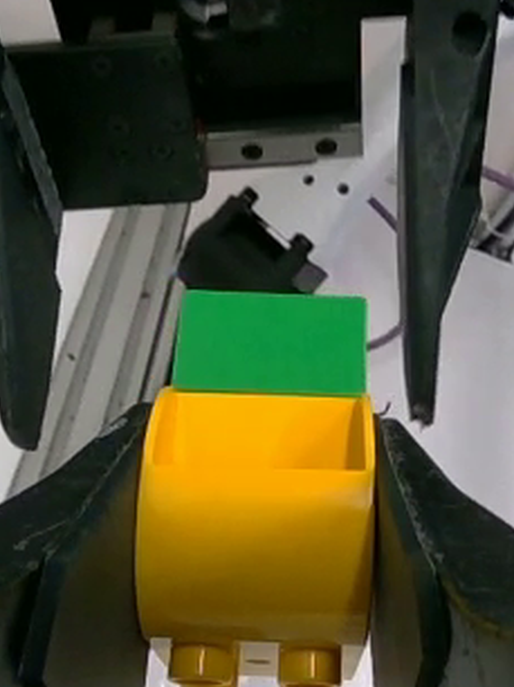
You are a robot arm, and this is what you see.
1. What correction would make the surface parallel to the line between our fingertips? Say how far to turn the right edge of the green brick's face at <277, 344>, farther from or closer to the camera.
Turn it 1 deg closer to the camera
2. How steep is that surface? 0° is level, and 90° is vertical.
22 deg
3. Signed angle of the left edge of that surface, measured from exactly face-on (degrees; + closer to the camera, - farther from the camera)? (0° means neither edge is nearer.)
0
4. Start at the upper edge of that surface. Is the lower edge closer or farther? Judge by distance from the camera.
Closer
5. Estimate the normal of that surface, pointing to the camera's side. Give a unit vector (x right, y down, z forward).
[-0.02, -0.52, -0.85]
